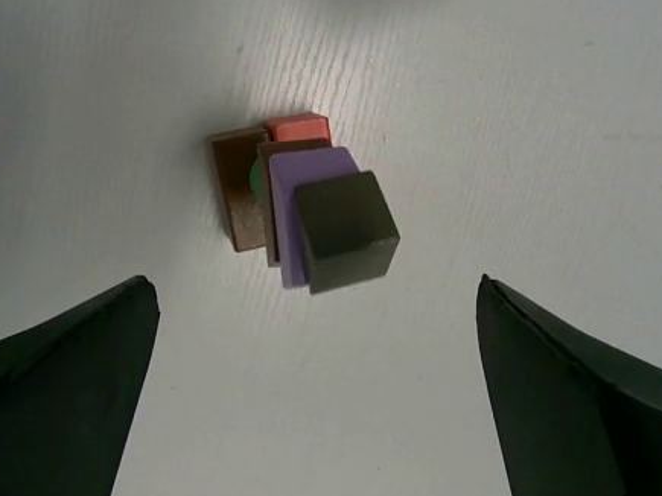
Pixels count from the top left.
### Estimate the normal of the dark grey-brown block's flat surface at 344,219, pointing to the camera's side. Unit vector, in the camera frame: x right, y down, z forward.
x=0.04, y=-0.56, z=-0.82

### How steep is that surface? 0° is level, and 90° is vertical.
52 degrees

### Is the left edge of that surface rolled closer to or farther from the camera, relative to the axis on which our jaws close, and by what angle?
closer to the camera by 3 degrees

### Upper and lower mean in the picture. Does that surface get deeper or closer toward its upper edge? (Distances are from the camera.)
deeper

